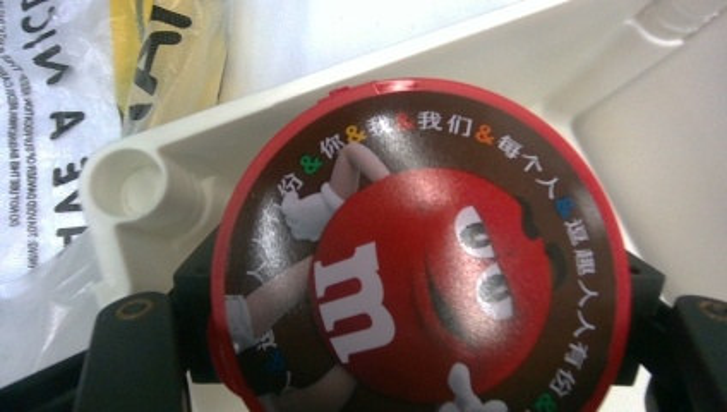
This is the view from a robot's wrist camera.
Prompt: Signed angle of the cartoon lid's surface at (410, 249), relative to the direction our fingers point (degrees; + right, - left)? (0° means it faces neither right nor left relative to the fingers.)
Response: 0

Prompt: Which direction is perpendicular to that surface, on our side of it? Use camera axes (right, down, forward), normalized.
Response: (0.00, -0.09, -1.00)

